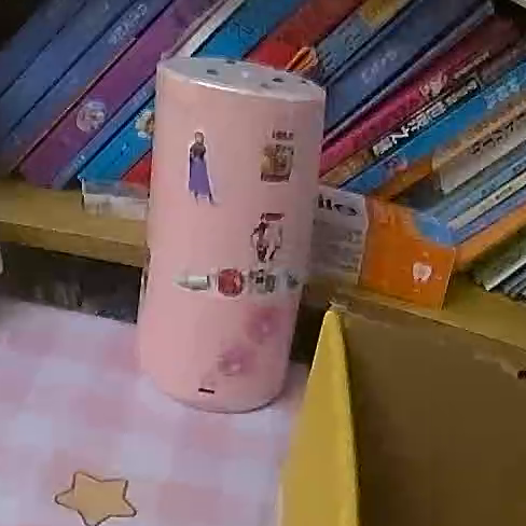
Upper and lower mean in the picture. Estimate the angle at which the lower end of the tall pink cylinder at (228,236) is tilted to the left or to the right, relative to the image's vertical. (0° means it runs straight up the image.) 6 degrees to the left
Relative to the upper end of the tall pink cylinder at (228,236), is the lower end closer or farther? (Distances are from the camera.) farther
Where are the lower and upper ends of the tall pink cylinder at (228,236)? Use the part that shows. (203,410) and (241,62)
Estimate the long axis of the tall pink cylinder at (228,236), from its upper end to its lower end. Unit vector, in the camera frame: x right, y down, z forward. [-0.17, 0.91, 0.38]
